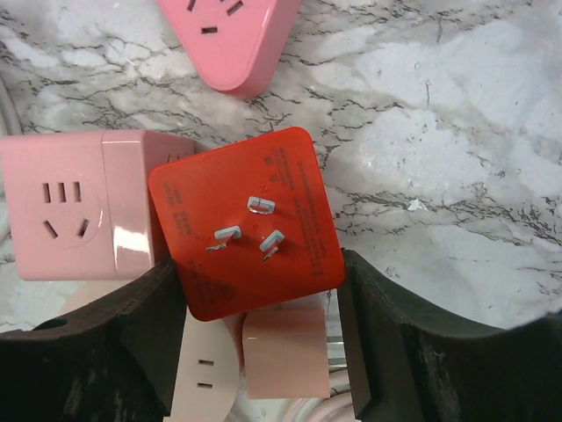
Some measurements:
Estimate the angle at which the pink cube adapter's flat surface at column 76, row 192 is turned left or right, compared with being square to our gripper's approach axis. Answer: left by 4 deg
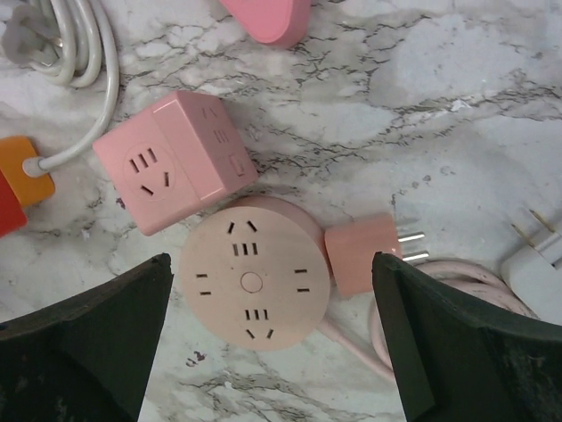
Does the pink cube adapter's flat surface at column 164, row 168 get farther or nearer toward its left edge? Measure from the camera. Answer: farther
